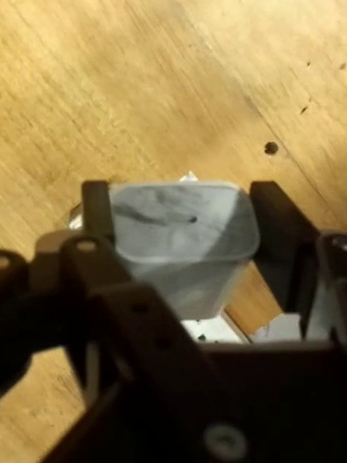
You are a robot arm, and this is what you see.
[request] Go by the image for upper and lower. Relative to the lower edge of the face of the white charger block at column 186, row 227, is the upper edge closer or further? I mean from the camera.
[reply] Further.
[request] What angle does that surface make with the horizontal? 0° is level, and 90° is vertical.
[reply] 41°.
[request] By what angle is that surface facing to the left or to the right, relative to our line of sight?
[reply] 10° right.
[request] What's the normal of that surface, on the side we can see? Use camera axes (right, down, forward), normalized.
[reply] (0.15, -0.39, -0.91)
